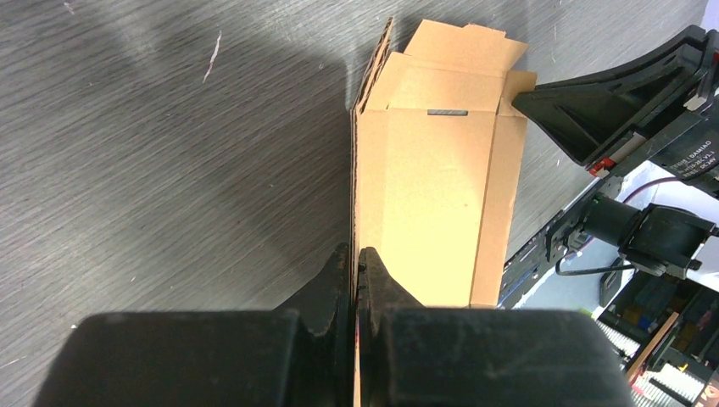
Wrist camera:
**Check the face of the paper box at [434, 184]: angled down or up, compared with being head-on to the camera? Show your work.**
Normal (right, down, forward): (0.46, 0.30, -0.84)
Result: Down.

